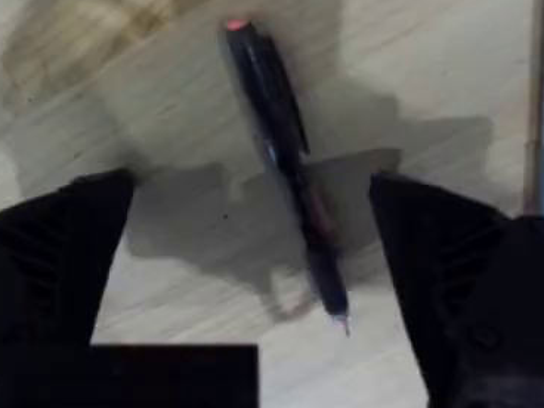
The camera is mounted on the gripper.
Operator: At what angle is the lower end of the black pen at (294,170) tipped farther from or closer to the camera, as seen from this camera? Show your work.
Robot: Ends: lower (347,334); upper (244,14)
Axis, upper to lower (right, down, forward): [0.29, 0.81, 0.51]
Result: 31 degrees farther from the camera
